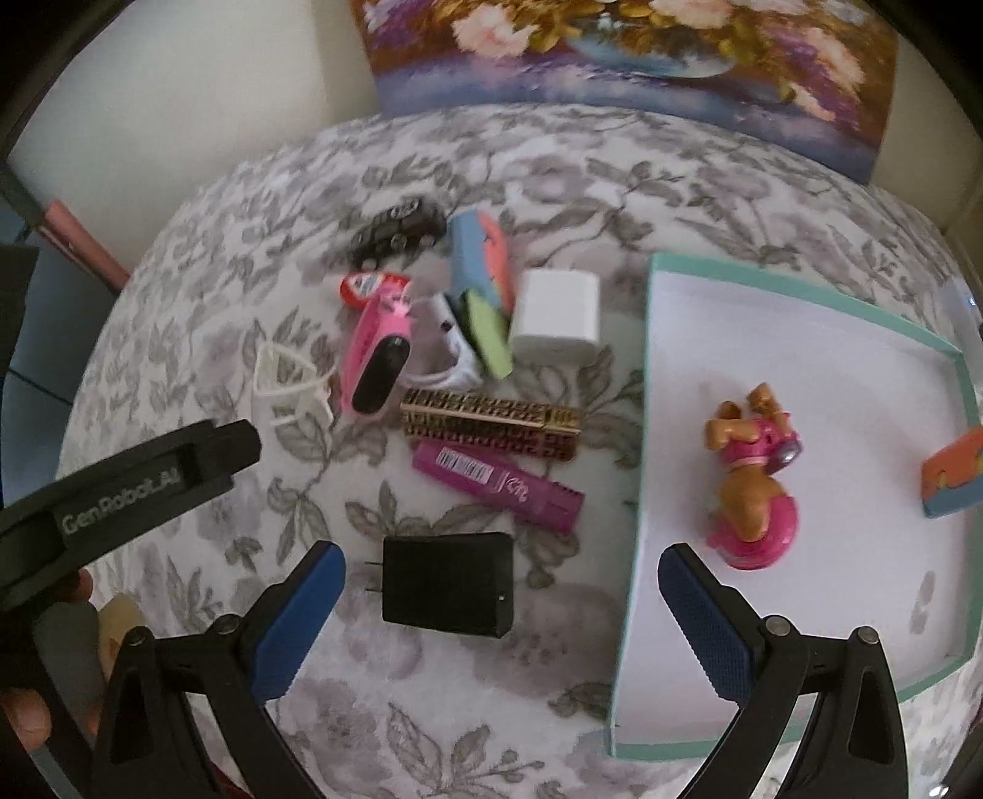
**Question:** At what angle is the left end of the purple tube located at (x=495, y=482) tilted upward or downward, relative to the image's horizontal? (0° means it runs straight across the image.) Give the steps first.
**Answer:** Ends: left (x=413, y=445); right (x=578, y=518)
Result: up by 24°

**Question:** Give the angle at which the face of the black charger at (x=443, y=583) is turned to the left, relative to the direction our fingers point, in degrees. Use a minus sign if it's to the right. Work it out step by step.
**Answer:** Normal (right, down, forward): (-0.27, -0.41, -0.87)
Fingers: (0.02, -0.17, 0.99)
Result: 18

